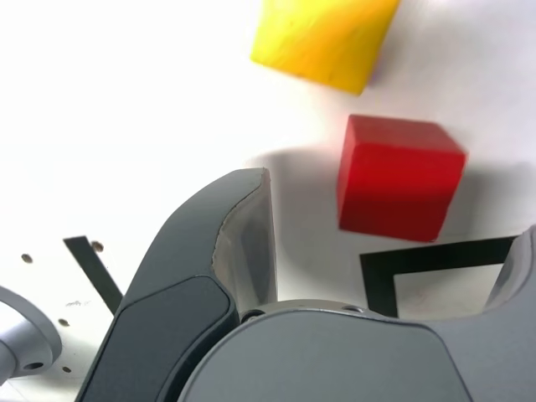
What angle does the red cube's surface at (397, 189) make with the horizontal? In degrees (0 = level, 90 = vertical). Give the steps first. Normal (right, down, forward): (-0.19, 0.44, -0.88)
Up: (-0.15, 0.48, -0.87)
Result: 3 deg.
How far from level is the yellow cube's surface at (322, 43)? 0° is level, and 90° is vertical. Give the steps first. Normal (right, down, forward): (-0.14, 0.49, -0.86)
Up: (-0.15, 0.48, -0.87)
Result: 1 deg.
